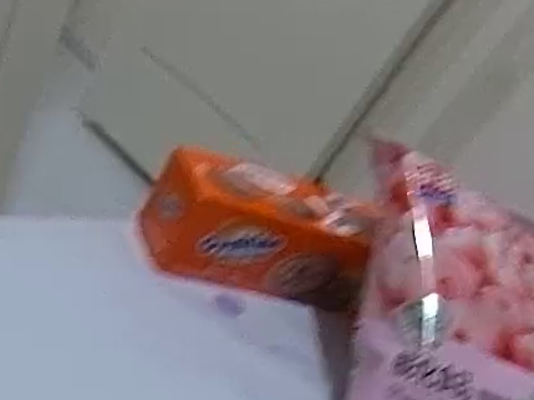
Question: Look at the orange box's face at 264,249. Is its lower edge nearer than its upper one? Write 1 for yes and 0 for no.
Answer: 0

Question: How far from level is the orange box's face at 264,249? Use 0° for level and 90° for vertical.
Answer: 90 degrees

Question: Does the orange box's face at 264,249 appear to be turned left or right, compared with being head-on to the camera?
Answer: right

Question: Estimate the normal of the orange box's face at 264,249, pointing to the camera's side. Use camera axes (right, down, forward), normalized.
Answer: [0.27, 0.61, -0.75]

